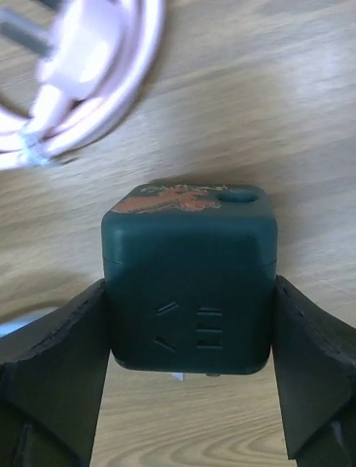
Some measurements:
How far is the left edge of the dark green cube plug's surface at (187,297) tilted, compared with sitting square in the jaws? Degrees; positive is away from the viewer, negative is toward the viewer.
4
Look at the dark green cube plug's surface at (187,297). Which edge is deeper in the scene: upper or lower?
The lower edge.
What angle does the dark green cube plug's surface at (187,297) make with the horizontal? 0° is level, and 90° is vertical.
1°.
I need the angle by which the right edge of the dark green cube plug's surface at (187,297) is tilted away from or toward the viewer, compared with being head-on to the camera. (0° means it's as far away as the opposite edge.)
7° toward the viewer.
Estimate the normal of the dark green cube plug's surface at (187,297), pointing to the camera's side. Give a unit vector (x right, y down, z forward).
(-0.14, 0.29, -0.95)
